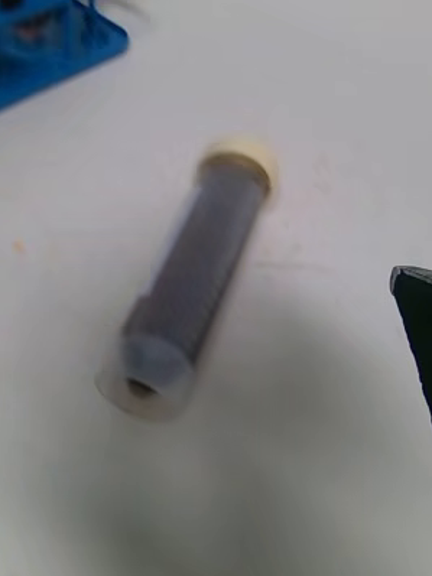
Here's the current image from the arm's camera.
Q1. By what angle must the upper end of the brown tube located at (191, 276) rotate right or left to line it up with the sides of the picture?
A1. turn it left by 25°

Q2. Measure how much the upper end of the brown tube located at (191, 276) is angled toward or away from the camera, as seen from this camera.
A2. away by 41°

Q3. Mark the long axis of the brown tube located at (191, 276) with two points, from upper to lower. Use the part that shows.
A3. (255, 140) and (127, 411)

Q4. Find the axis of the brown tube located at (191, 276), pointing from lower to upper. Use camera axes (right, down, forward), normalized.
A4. (0.31, -0.73, 0.61)

